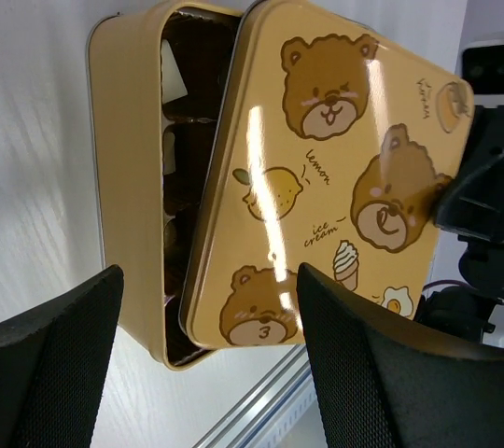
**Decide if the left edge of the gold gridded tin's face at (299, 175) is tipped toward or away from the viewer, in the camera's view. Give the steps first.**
Normal (right, down, forward): [0.53, 0.35, -0.77]
Result: Toward

